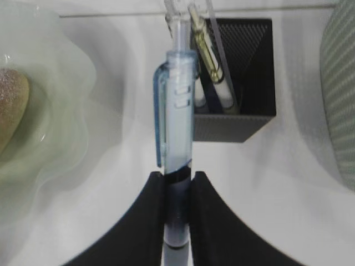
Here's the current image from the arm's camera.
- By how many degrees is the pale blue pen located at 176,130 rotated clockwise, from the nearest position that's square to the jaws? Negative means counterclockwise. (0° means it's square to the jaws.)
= 0
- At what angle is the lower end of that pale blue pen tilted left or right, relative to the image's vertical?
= left by 1 deg
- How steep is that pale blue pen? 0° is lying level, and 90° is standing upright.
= 32 deg
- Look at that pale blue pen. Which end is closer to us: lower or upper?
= upper
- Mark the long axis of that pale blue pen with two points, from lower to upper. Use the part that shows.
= 174,247 and 177,16
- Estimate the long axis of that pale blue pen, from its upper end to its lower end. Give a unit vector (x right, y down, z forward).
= [-0.01, 0.93, 0.37]
